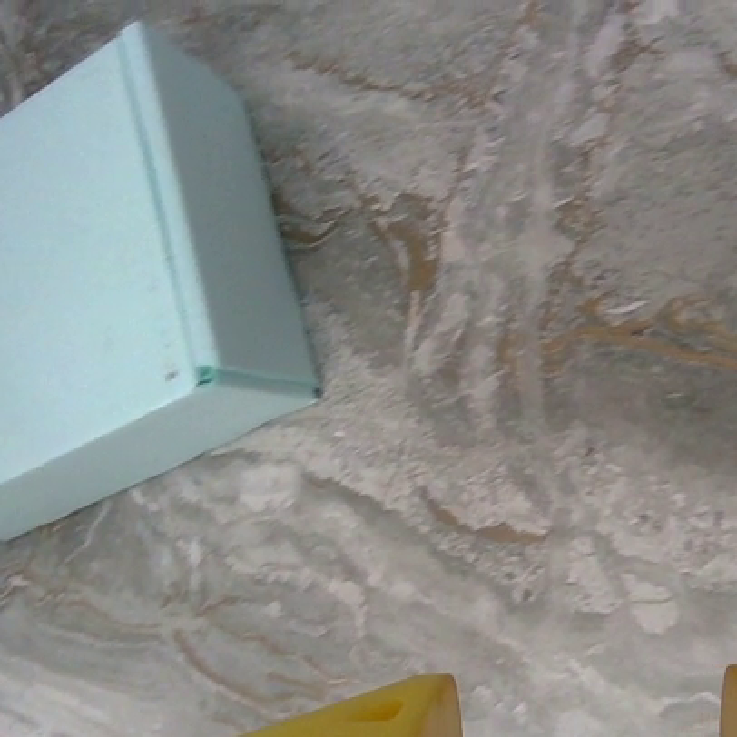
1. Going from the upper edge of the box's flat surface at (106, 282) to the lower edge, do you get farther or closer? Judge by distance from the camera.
Closer.
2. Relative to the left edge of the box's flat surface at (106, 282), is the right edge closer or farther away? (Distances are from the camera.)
Closer.
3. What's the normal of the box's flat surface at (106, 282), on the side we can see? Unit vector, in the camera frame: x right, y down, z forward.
(-0.56, -0.11, -0.82)
